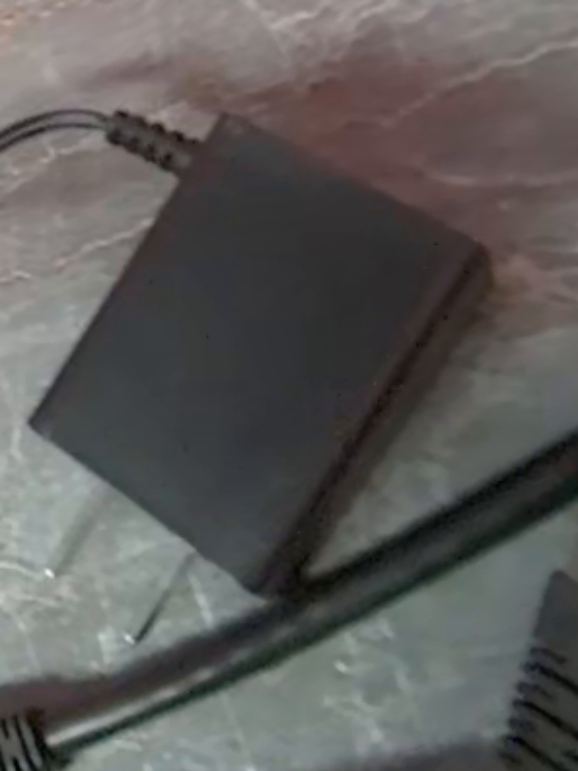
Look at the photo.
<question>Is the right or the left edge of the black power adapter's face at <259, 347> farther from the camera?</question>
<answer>Left</answer>
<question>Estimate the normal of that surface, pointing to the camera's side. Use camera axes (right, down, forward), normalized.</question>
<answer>[-0.20, -0.15, -0.97]</answer>
